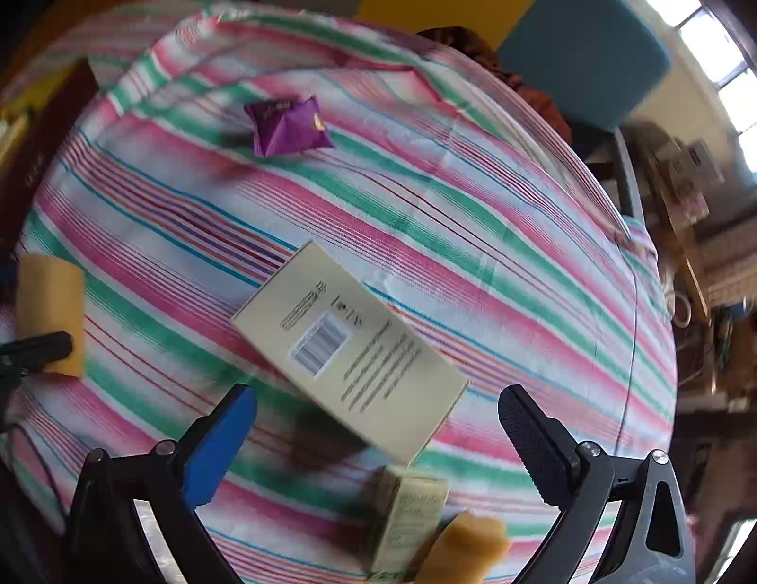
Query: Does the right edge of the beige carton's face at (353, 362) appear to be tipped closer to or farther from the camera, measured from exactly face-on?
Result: Farther from the camera.
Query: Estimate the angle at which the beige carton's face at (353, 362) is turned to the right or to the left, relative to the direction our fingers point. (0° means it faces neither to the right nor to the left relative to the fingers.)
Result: To the right by 19°.
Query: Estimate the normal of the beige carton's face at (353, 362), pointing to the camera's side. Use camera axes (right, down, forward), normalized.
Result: (0.30, -0.26, -0.92)
